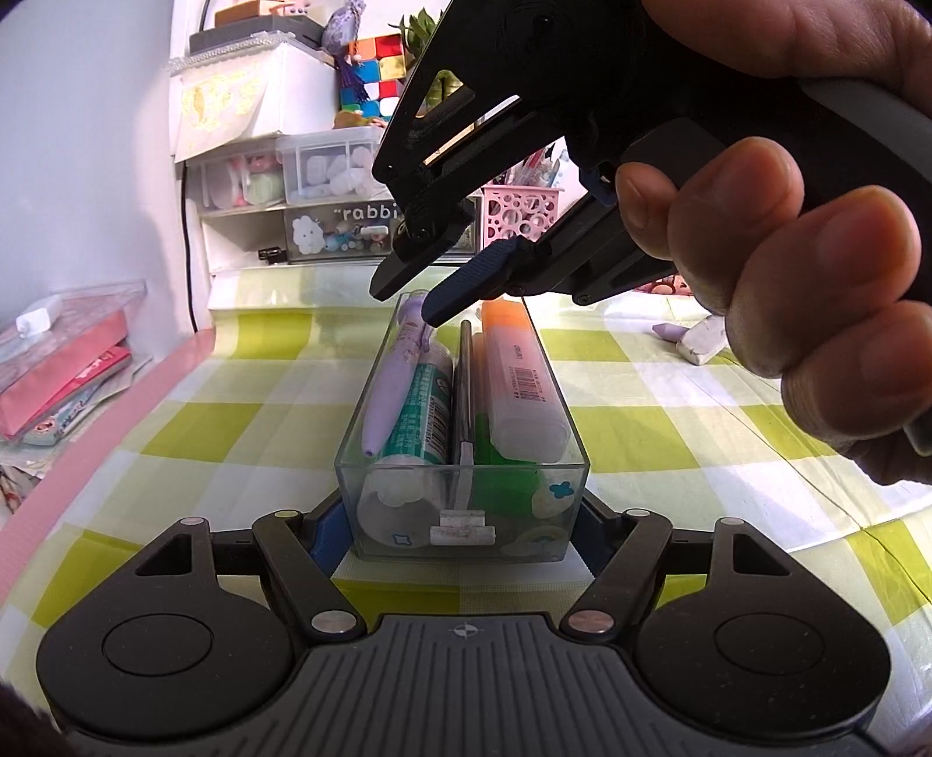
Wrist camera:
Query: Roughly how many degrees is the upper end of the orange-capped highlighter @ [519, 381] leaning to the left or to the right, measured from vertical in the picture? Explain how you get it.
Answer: Ends: upper [499, 297]; lower [538, 466]
Result: 13 degrees left.
